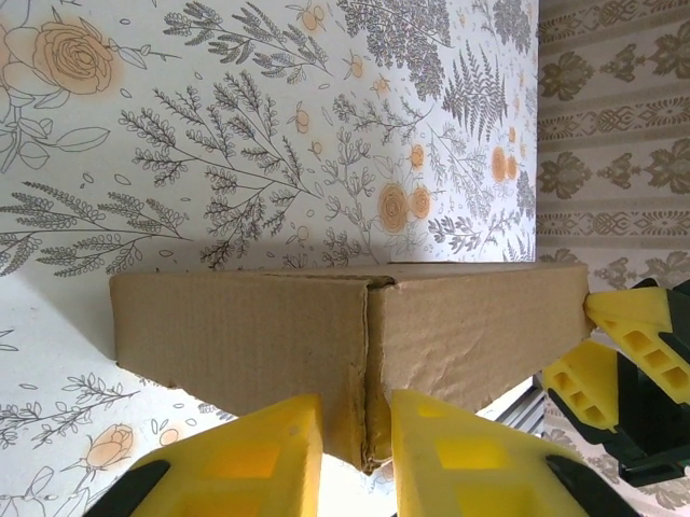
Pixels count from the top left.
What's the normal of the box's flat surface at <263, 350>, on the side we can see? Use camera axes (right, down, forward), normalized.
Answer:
(-0.65, 0.05, -0.76)
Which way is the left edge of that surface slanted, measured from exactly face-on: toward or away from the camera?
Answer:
away
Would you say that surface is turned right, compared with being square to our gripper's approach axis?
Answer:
no
